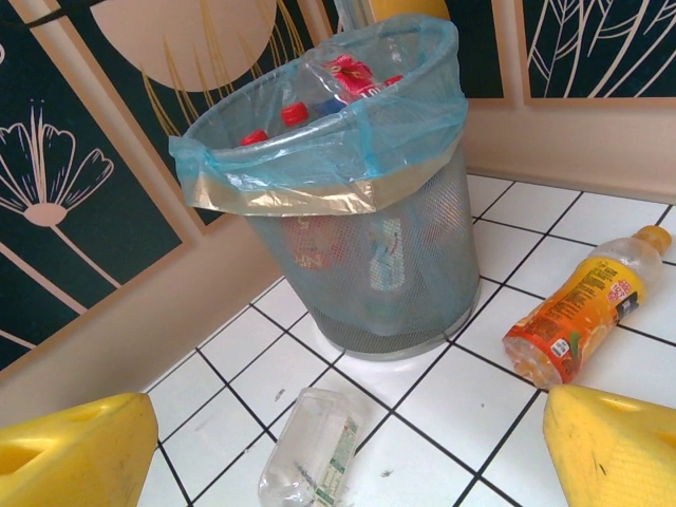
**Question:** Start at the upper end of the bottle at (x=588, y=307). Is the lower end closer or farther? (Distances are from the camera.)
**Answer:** Closer.

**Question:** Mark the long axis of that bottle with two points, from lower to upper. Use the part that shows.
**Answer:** (x=524, y=379) and (x=659, y=227)

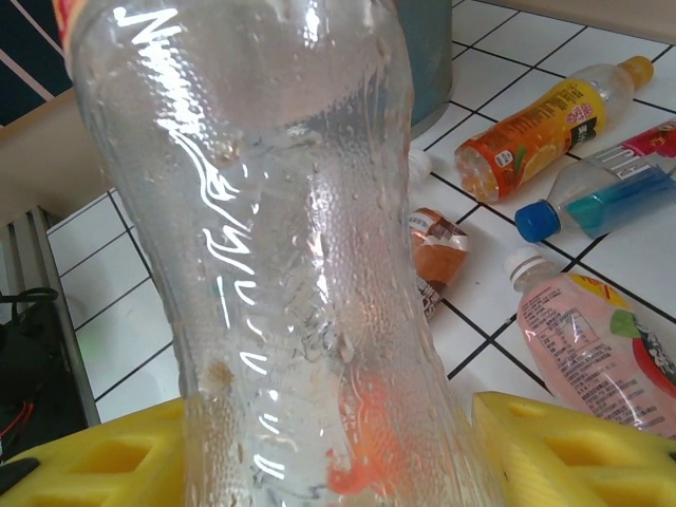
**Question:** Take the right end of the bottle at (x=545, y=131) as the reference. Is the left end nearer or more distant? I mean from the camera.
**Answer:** Nearer.

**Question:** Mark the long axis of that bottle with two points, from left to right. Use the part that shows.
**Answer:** (x=462, y=186) and (x=650, y=61)

